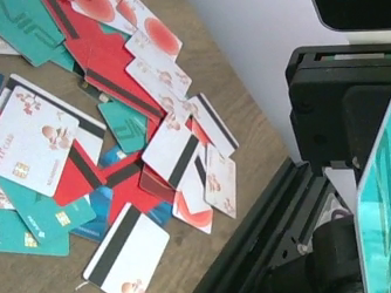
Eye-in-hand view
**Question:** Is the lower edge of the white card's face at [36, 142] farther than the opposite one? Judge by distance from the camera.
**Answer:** No.

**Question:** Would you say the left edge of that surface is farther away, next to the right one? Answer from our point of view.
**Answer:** No.

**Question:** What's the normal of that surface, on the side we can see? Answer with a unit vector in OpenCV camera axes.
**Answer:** [0.69, -0.44, -0.57]

